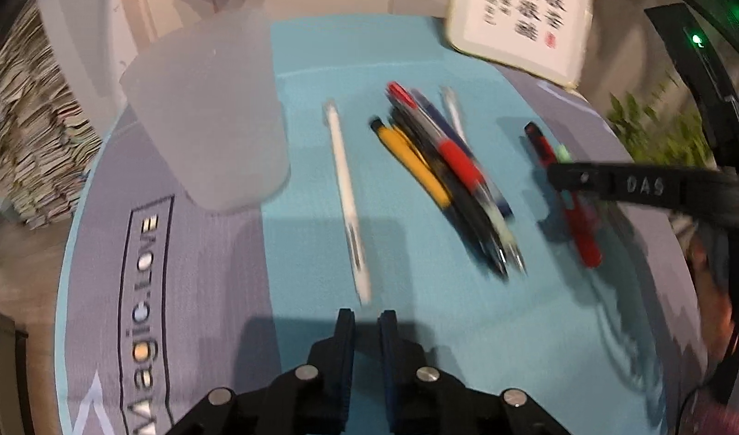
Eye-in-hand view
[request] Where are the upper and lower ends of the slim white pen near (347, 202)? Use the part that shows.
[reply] (331, 100) and (366, 304)
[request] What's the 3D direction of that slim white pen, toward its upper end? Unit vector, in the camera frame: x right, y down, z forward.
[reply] (-0.18, -0.86, 0.48)
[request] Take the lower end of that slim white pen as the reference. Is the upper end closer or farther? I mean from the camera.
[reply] farther
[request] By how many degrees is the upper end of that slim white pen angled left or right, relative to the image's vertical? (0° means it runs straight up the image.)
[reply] 10 degrees left
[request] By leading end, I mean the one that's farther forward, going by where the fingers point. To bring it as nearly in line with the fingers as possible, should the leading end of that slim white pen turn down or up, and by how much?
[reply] turn it 51 degrees down
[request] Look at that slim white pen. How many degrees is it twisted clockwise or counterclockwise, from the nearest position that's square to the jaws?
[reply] 13 degrees counterclockwise
